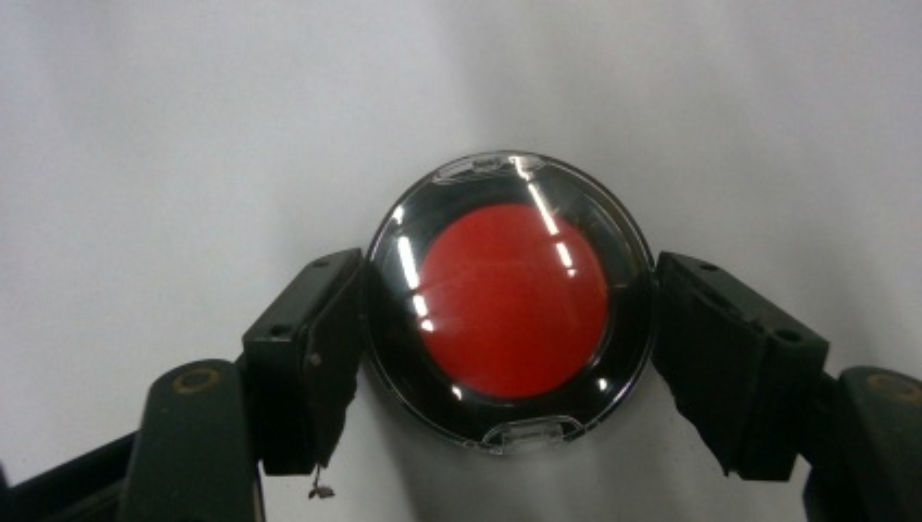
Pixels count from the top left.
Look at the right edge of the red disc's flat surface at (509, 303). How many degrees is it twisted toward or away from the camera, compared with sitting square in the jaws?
toward the camera by 1 degree

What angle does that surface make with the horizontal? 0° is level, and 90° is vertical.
0 degrees

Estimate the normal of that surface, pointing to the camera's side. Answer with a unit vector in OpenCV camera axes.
x=-0.01, y=-0.07, z=-1.00

